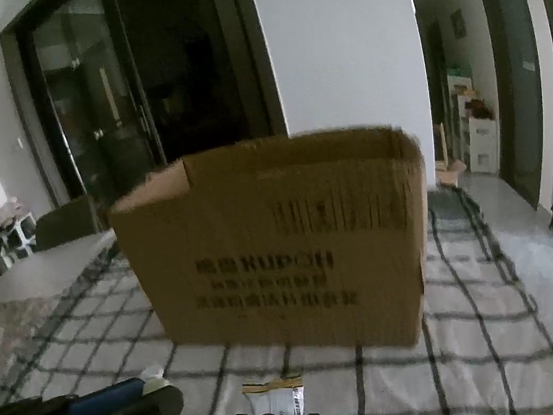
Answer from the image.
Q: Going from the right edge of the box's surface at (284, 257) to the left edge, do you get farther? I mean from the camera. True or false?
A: true
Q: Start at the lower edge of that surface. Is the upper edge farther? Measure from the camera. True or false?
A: false
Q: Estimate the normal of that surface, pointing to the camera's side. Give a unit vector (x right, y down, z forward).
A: x=-0.22, y=0.41, z=-0.89
